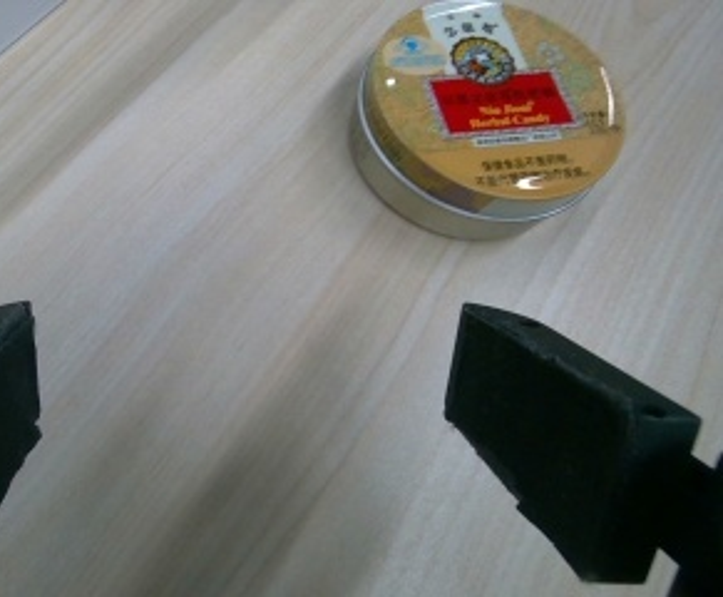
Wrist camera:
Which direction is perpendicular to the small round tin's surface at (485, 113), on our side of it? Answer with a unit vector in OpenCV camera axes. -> (0.30, -0.37, -0.88)
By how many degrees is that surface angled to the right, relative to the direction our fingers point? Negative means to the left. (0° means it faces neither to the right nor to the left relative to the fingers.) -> 2
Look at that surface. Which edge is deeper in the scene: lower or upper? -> Upper
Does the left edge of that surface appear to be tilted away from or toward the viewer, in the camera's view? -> Toward
